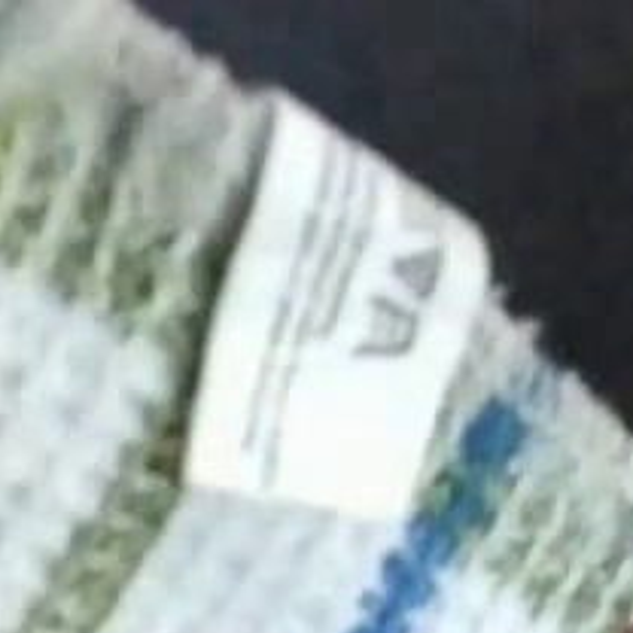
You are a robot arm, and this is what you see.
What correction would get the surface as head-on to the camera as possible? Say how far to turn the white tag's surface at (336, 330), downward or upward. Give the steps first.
Normal (right, down, forward): x=0.45, y=0.18, z=-0.88
Result: Turn it 12 deg upward.
